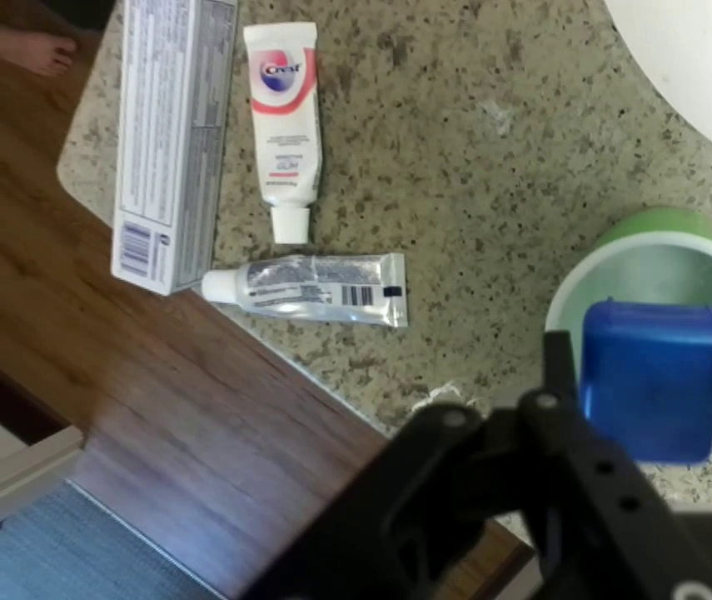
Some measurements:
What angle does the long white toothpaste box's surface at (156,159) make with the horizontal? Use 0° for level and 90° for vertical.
1 deg
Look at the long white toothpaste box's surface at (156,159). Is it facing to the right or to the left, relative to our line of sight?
left
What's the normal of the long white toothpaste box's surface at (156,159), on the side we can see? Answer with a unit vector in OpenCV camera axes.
[-0.47, 0.27, -0.84]
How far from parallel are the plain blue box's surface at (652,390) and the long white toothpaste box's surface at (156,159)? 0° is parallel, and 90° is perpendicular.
10 deg
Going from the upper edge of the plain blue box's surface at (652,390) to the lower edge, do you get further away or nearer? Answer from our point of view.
further away
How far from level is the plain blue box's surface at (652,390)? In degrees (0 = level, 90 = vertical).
11 deg
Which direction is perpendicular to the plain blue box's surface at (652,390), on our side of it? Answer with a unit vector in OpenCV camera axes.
[-0.32, 0.37, -0.87]
